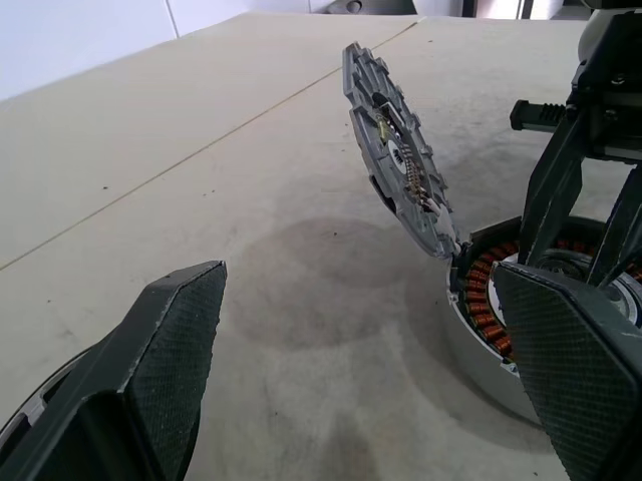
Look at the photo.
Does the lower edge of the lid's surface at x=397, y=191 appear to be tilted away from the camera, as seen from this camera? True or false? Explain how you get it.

Normal (right, down, forward): x=0.75, y=-0.42, z=-0.52
Result: False

